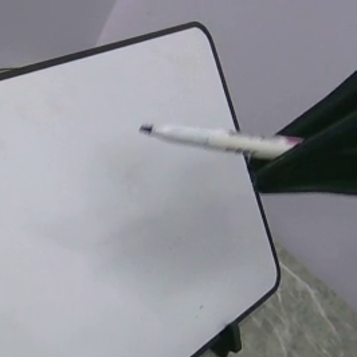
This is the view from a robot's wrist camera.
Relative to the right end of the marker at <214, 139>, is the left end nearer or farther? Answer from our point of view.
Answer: Nearer
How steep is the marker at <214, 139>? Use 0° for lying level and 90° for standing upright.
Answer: 9°
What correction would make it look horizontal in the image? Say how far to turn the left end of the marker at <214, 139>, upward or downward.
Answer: Turn it 9° down
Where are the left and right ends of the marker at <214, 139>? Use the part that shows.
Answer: <140, 128> and <297, 152>
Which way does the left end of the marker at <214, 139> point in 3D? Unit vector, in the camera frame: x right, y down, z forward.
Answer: x=-0.92, y=-0.20, z=-0.34
